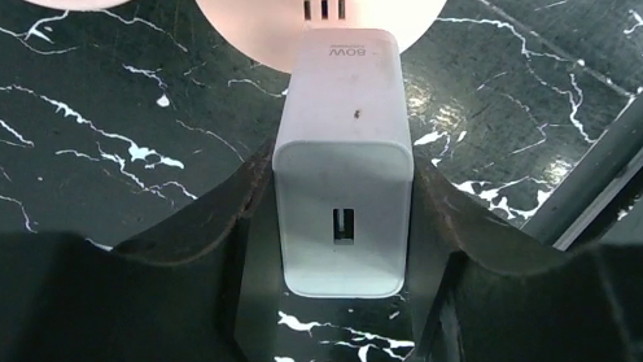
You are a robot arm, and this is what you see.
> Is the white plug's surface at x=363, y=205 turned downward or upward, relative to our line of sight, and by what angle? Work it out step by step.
Normal (right, down, forward): x=-0.08, y=0.56, z=-0.82
Result: Down by 37°
